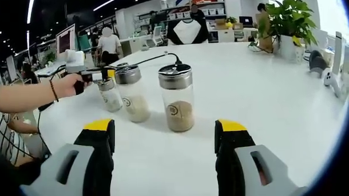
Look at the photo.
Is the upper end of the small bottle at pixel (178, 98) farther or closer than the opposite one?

Closer

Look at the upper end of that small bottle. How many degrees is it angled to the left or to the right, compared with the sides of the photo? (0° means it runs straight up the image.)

Left by 6 degrees

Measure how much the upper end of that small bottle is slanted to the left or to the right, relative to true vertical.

Right by 1 degree

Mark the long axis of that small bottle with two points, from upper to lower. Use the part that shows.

(174, 64) and (181, 131)

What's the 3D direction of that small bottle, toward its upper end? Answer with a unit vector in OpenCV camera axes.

[-0.10, -0.84, -0.54]

